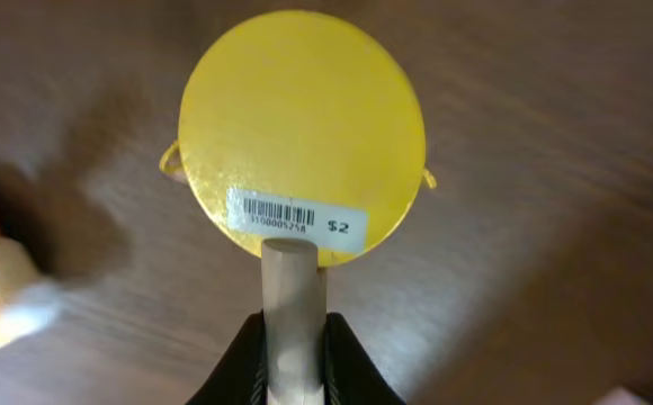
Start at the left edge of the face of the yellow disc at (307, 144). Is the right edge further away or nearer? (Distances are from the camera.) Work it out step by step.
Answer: Normal (right, down, forward): (-0.14, 0.26, -0.95)
Result: Nearer.
